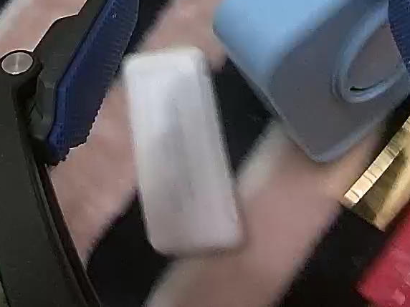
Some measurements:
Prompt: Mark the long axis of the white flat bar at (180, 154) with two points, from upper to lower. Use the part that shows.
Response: (164, 48) and (202, 256)

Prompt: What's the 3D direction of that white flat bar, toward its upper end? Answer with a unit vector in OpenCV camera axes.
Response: [-0.16, -0.99, 0.06]

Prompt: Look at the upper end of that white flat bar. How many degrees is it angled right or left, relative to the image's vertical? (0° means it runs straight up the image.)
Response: left by 10 deg

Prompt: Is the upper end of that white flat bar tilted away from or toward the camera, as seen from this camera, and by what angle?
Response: away from the camera by 4 deg

